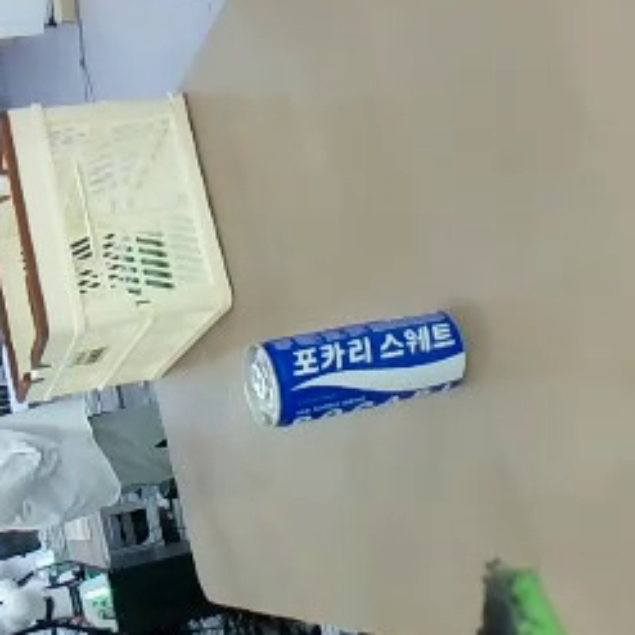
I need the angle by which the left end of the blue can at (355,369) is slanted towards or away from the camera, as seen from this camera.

towards by 19 degrees

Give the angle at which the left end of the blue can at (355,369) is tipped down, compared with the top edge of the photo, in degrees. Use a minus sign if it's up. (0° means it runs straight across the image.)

12

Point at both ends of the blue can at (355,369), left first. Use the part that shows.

(246,392) and (465,345)

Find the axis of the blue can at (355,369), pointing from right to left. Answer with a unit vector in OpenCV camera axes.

(-0.94, 0.18, -0.29)

